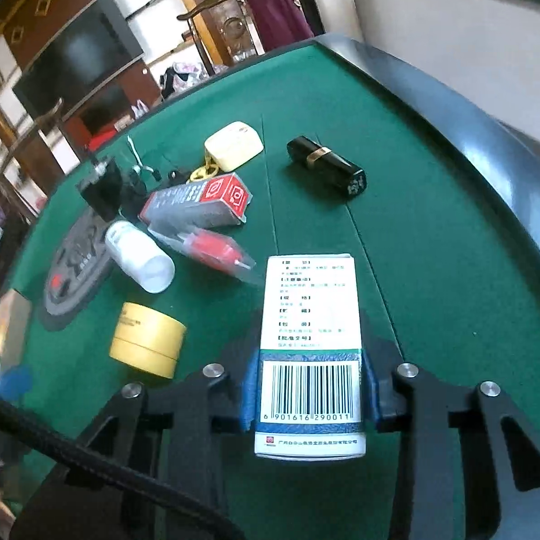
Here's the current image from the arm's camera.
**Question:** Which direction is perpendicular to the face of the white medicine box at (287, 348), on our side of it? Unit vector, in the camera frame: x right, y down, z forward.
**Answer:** [-0.19, -0.53, -0.83]

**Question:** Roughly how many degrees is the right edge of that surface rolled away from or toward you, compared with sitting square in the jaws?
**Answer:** 5° toward me

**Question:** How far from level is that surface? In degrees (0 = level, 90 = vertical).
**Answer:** 12°

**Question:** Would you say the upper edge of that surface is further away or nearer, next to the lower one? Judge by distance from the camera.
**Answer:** further away

